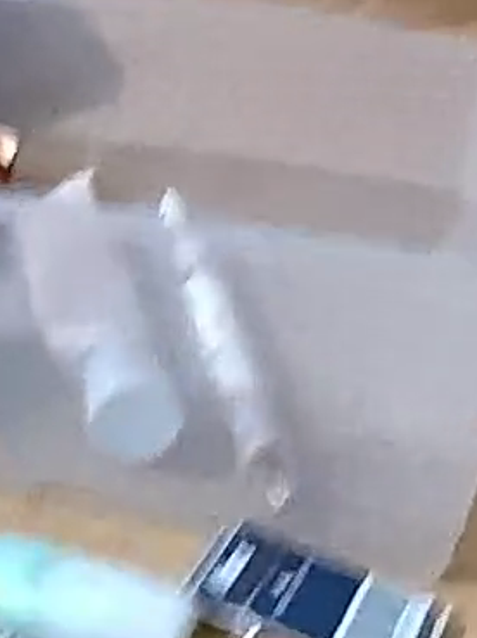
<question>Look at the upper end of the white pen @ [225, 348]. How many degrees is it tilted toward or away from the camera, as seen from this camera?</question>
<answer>Toward by 32°.</answer>
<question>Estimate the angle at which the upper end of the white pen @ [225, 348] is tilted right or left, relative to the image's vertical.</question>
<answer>Left by 20°.</answer>
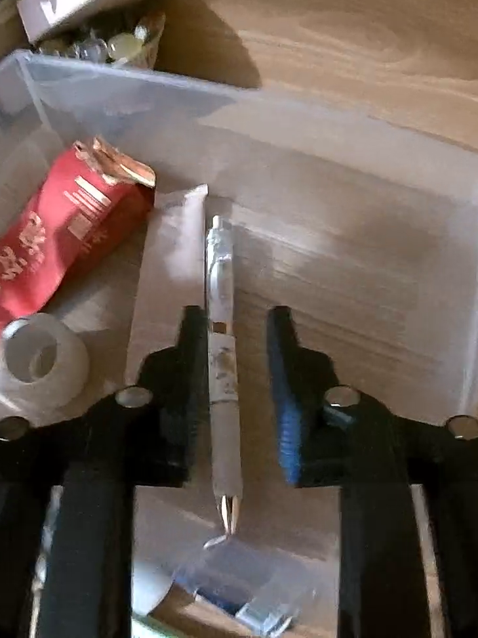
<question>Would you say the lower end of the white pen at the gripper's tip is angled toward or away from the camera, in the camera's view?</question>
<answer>Toward.</answer>
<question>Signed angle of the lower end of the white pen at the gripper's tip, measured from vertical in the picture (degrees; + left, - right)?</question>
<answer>-3</answer>
